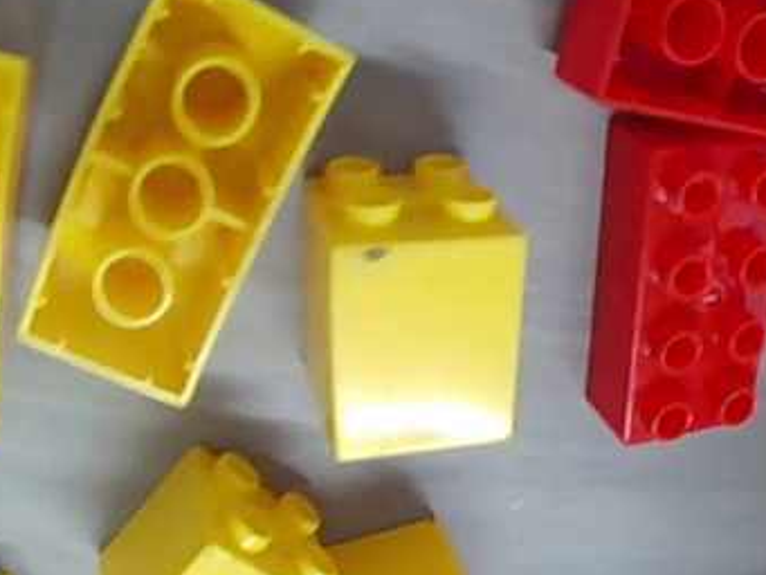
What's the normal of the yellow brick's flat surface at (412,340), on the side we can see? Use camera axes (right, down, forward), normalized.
(0.24, 0.41, -0.88)
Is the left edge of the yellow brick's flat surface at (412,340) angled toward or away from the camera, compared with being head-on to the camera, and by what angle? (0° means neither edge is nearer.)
Toward the camera by 18 deg
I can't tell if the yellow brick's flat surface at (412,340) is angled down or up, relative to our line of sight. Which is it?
Down
